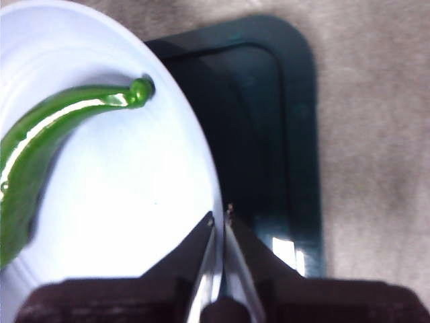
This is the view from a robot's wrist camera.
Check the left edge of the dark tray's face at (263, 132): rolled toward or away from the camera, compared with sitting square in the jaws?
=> away from the camera
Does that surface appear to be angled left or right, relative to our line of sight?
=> left
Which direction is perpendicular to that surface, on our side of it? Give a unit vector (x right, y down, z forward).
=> x=-0.44, y=0.15, z=-0.89
